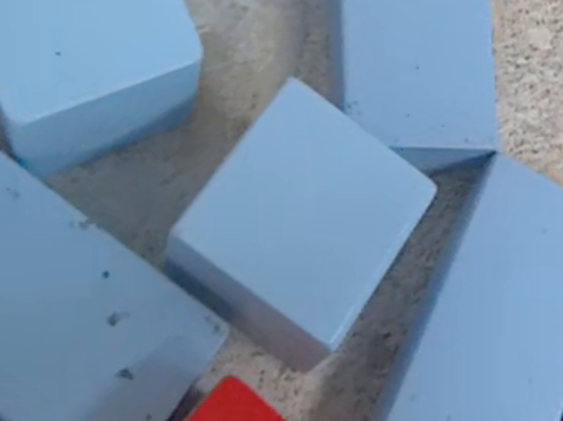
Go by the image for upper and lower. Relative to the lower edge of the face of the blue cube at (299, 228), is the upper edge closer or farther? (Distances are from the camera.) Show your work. Normal (right, down, forward): x=0.13, y=-0.21, z=-0.97
Result: farther
